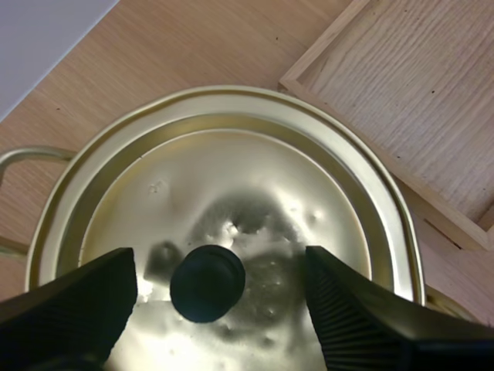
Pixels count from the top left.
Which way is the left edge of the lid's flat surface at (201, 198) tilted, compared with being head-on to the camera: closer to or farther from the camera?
Farther
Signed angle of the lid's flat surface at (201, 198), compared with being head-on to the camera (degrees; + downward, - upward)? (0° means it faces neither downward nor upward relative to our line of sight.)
-8
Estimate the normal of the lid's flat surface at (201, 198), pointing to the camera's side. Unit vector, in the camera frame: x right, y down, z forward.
x=-0.09, y=-0.18, z=-0.98
